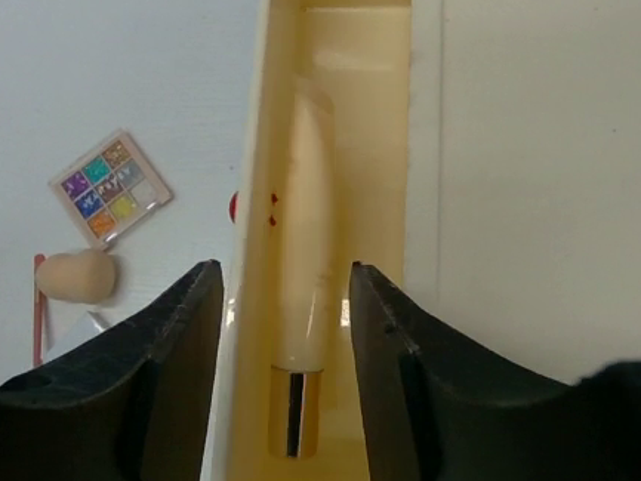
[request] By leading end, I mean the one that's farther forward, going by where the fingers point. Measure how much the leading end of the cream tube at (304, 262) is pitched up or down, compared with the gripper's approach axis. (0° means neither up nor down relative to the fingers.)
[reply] Up by 33 degrees
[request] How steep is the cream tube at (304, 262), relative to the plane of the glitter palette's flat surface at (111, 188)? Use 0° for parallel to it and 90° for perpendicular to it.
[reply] 8 degrees
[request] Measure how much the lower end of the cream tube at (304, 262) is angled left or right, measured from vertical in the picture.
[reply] Left by 3 degrees
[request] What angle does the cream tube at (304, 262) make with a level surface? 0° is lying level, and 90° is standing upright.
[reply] 8 degrees
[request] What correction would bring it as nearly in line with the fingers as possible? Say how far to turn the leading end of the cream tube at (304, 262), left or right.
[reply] Turn it left by 4 degrees
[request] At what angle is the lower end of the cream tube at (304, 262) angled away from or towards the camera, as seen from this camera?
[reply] Towards by 1 degree
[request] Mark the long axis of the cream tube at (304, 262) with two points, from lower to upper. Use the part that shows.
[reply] (294, 456) and (314, 80)
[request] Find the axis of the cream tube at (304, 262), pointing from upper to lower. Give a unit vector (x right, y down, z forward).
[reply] (-0.05, 1.00, -0.06)
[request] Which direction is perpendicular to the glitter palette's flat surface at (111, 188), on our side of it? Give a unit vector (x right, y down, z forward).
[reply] (-0.05, -0.20, -0.98)
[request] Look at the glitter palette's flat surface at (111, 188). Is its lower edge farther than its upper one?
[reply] No
